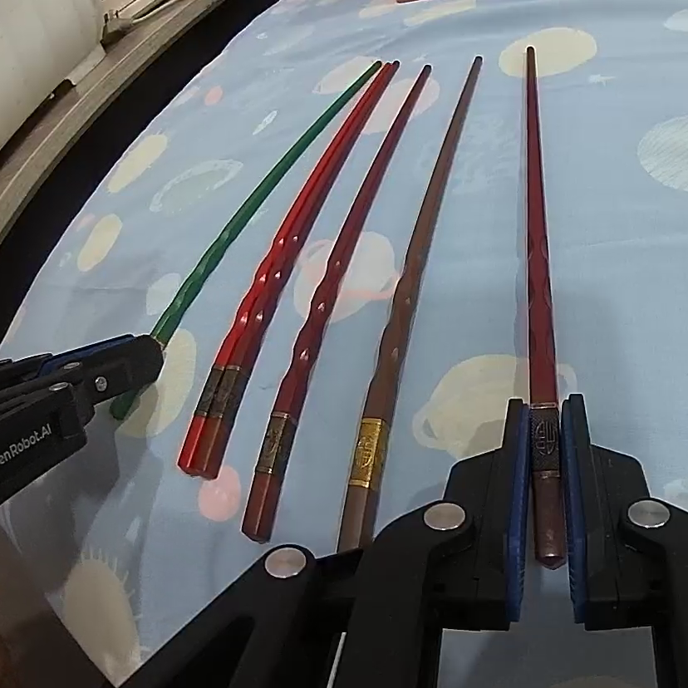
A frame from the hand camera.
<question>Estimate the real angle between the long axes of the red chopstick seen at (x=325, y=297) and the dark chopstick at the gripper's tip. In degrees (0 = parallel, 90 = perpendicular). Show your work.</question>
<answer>Ends: upper (x=429, y=66); lower (x=254, y=540)
Axis, lower to upper (right, down, forward): (0.28, -0.85, 0.44)
Other ends: upper (x=529, y=46); lower (x=552, y=567)
Other axis, lower to upper: (0.19, -0.83, 0.53)
Result: 7 degrees</answer>
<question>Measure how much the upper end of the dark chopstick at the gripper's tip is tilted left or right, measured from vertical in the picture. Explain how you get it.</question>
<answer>Ends: upper (x=529, y=46); lower (x=552, y=567)
Result: left by 2 degrees</answer>
